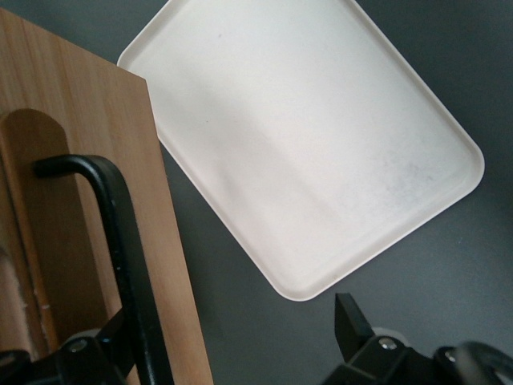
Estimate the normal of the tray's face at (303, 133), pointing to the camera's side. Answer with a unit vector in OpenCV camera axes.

x=-0.24, y=0.11, z=-0.97

